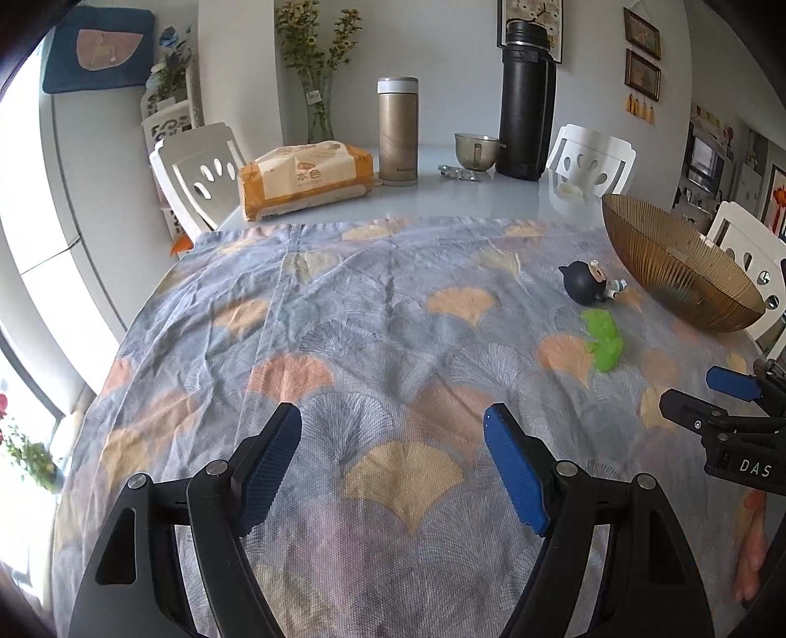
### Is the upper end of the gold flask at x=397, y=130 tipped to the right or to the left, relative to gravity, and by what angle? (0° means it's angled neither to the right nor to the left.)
0°

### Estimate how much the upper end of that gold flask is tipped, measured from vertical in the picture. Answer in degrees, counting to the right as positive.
1

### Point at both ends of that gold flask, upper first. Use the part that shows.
x=398, y=76 and x=397, y=185

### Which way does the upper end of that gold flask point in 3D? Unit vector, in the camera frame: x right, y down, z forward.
(0.01, -0.77, -0.64)

